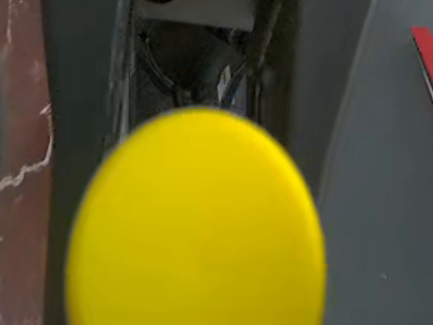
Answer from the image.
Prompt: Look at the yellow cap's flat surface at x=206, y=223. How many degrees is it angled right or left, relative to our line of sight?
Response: right by 2°

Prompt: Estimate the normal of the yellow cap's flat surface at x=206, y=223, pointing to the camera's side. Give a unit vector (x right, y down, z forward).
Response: (0.05, -0.02, -1.00)

